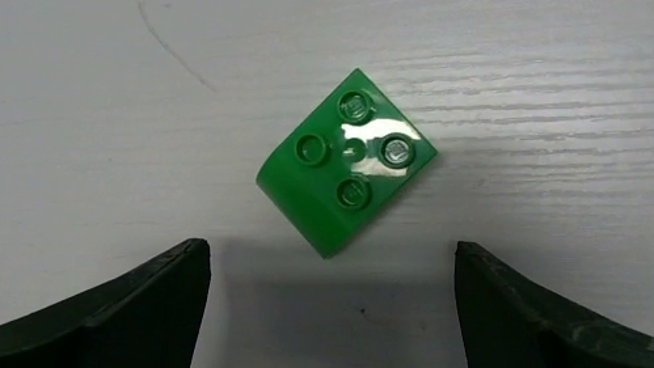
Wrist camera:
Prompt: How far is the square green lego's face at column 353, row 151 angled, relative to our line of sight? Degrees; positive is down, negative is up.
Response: -3

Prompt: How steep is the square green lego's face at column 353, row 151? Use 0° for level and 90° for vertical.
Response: 6°

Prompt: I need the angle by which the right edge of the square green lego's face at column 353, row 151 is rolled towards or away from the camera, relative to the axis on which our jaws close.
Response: Towards by 6°

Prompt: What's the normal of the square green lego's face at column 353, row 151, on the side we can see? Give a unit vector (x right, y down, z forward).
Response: x=-0.15, y=0.01, z=-0.99

